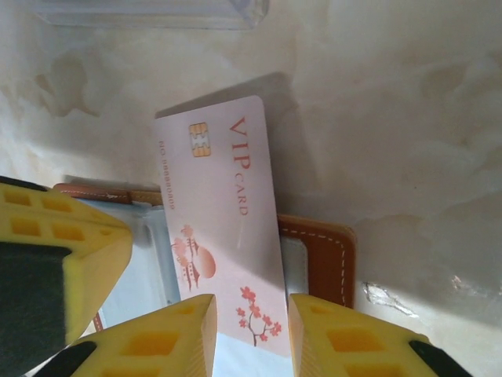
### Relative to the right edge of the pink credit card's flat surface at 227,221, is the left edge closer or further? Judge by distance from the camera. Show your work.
Normal (right, down, forward): x=-0.53, y=0.21, z=-0.82
Result: Further.

